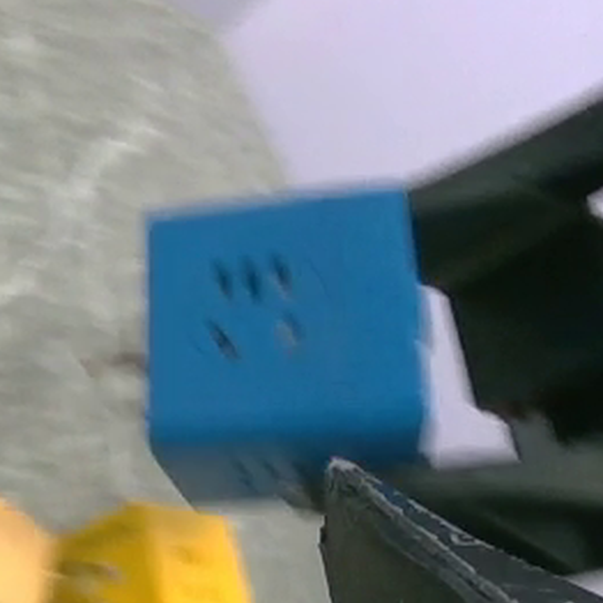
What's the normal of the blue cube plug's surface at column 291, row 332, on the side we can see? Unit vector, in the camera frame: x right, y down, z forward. [-0.09, -0.44, -0.89]
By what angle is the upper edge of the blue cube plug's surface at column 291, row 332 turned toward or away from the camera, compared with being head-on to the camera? Away by 24 deg.
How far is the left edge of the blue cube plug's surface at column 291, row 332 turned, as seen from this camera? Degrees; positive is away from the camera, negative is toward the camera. 6
